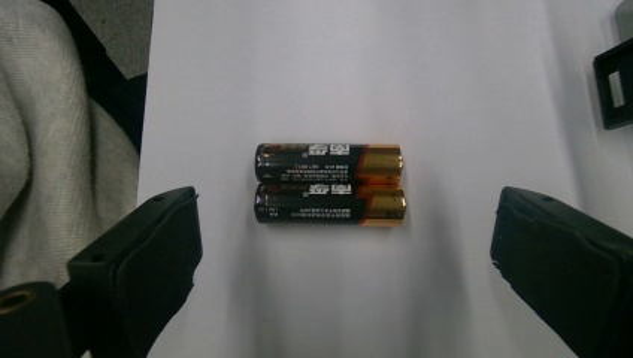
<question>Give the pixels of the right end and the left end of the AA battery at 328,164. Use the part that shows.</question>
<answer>402,166 and 255,161</answer>
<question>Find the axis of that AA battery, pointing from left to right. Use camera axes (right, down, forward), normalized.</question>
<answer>x=1.00, y=0.03, z=-0.06</answer>
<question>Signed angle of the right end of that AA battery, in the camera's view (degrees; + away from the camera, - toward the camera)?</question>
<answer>-1</answer>
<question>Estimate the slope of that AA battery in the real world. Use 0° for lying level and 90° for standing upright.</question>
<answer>0 degrees</answer>
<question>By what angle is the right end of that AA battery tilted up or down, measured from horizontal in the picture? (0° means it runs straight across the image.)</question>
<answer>Down by 2 degrees</answer>
